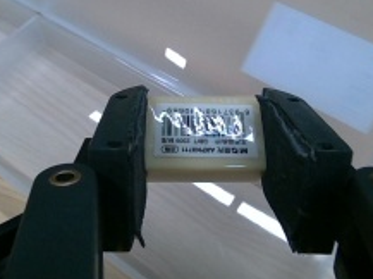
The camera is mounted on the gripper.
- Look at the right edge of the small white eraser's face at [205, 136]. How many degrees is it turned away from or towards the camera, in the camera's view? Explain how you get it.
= Normal (right, down, forward): (0.04, -0.45, -0.89)
Result: Away by 6 degrees
